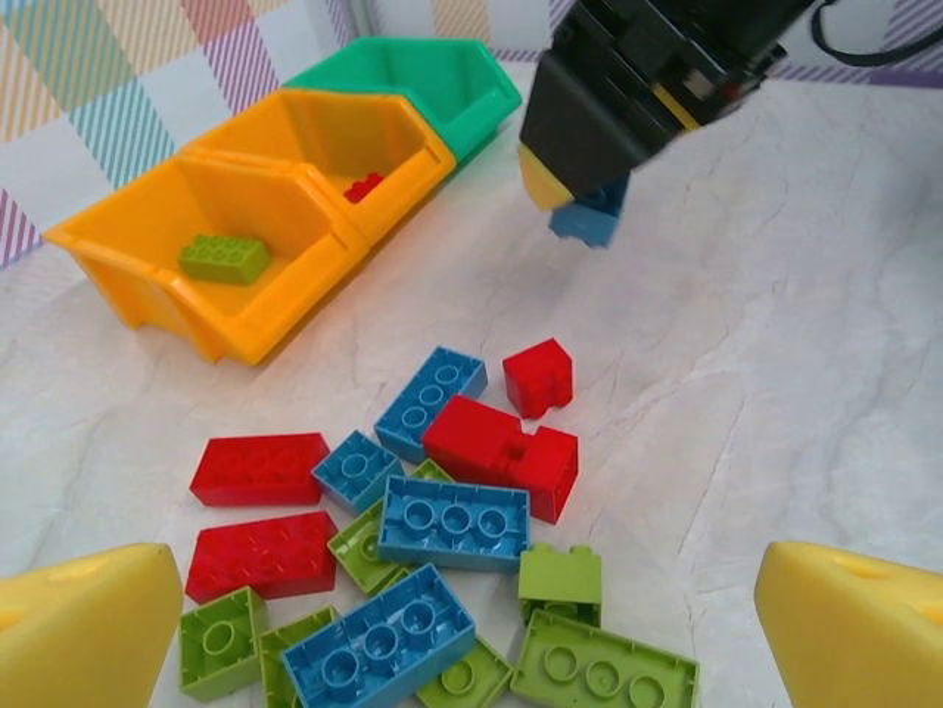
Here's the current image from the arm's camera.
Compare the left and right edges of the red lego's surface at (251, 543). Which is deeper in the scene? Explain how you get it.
Normal (right, down, forward): [-0.11, -0.66, -0.74]
Result: The left edge.
